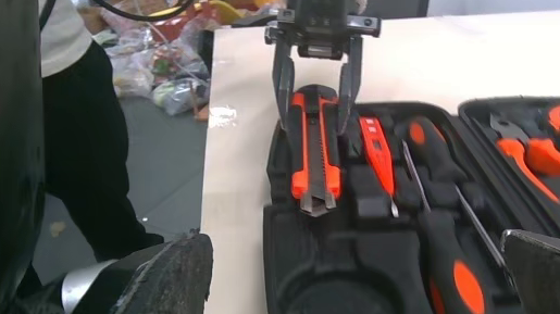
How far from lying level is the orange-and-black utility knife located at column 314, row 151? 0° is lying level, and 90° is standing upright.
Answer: 3°
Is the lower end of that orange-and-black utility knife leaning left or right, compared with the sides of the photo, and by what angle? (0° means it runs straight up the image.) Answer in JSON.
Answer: {"direction": "right", "degrees": 1}
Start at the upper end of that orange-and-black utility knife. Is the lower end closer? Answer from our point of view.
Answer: yes
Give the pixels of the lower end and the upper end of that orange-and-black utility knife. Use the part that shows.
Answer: column 315, row 215 and column 312, row 85
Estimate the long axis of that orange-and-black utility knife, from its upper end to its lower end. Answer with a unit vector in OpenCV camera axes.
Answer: x=-0.05, y=0.54, z=-0.84
